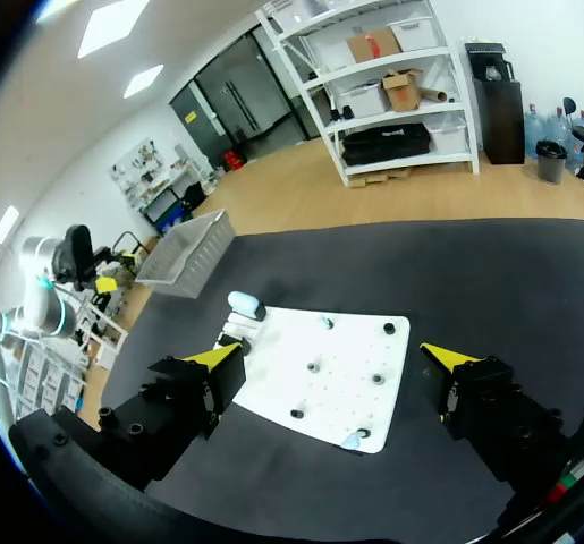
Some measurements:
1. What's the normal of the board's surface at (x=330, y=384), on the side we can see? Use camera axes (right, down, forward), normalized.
(-0.49, -0.61, -0.62)
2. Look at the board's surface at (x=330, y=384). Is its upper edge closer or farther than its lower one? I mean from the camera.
Farther.
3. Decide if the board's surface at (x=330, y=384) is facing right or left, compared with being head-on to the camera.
Left.
